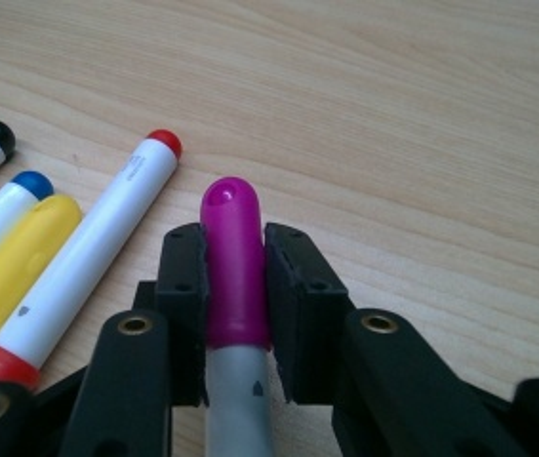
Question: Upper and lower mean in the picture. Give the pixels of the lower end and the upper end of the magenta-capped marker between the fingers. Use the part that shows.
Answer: (239, 349) and (231, 177)

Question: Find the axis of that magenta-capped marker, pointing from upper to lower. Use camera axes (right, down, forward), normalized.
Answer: (0.09, 0.83, -0.55)

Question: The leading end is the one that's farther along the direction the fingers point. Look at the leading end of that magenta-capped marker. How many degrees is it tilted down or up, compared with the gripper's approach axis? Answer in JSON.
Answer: {"direction": "up", "degrees": 38}

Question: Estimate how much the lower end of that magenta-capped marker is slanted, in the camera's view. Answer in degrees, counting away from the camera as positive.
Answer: -31

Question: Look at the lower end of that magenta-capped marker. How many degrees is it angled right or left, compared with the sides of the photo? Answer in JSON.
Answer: {"direction": "right", "degrees": 3}

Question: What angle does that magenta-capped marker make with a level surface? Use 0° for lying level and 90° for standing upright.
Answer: 1°.

